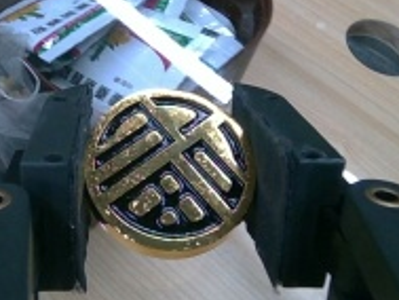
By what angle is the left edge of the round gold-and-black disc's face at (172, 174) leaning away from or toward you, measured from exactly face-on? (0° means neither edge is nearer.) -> Toward by 5 degrees.
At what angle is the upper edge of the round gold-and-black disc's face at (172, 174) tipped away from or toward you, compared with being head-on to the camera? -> Away by 12 degrees.
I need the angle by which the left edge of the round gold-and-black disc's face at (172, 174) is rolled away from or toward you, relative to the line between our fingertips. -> Away by 2 degrees.
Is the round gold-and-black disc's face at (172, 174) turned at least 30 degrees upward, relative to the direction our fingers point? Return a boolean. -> True
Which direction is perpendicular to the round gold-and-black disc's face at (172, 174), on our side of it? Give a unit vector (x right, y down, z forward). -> x=0.13, y=-0.26, z=-0.96
